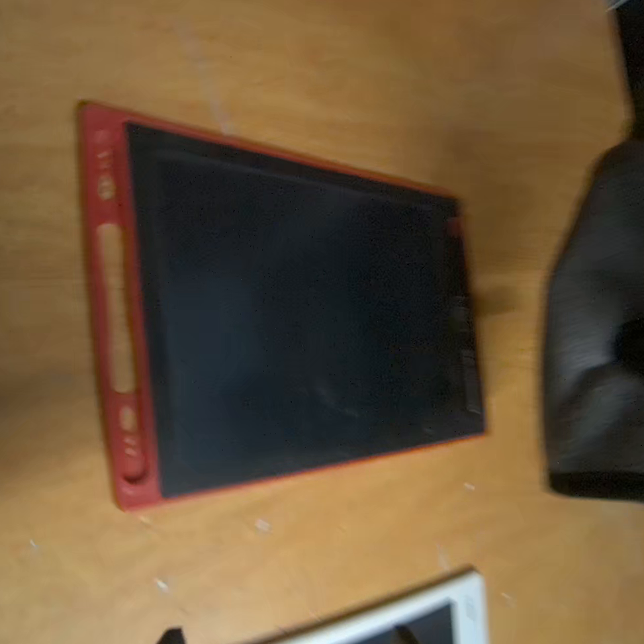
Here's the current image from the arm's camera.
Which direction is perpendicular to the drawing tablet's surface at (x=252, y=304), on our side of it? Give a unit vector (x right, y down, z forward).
[0.61, -0.22, -0.76]
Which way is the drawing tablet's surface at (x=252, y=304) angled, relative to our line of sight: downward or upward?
Up
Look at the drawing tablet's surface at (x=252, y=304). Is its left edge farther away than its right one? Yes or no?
No
